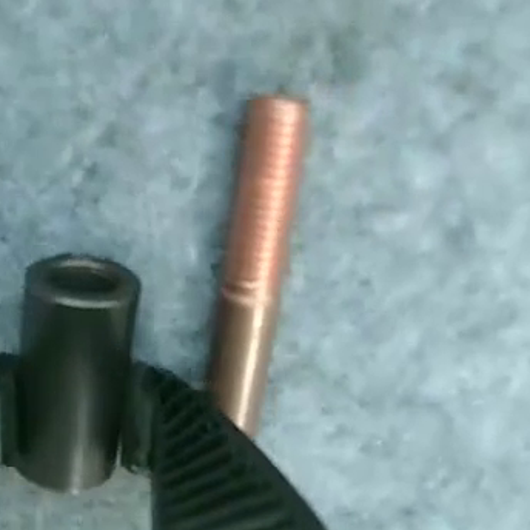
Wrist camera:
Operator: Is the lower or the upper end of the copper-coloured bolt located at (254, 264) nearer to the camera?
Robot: upper
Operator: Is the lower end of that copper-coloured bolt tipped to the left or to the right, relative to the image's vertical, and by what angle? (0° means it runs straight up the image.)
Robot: left by 8°
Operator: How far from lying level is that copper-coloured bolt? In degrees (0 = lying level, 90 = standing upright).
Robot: 3°
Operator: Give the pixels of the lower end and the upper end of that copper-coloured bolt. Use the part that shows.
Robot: (231, 431) and (278, 96)
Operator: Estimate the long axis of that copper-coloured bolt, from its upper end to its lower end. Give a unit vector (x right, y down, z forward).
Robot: (-0.13, 0.89, 0.44)
